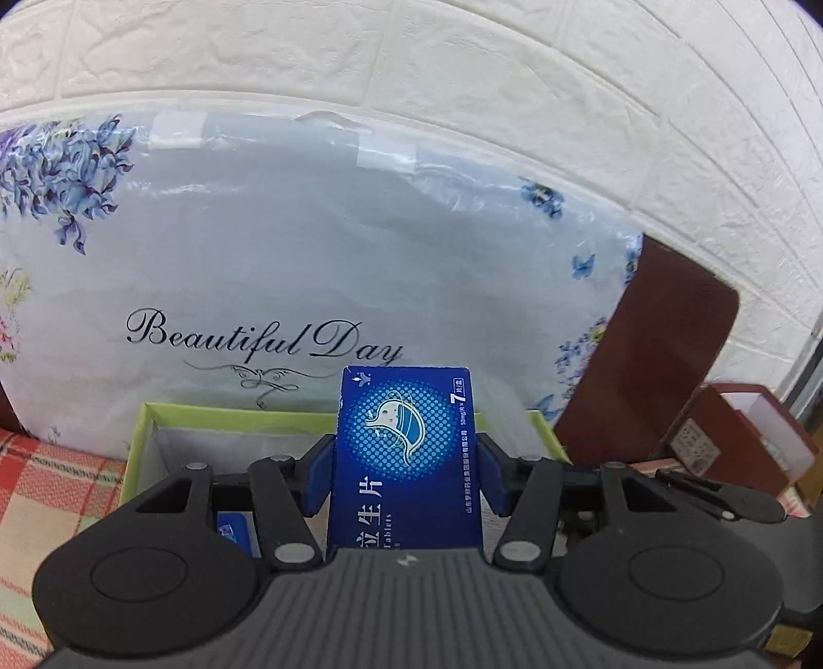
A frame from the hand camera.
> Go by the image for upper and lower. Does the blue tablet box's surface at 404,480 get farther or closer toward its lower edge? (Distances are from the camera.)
Closer
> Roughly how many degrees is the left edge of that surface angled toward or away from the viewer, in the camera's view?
Toward by 1°
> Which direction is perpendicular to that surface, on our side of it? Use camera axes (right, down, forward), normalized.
[0.04, -0.51, -0.86]
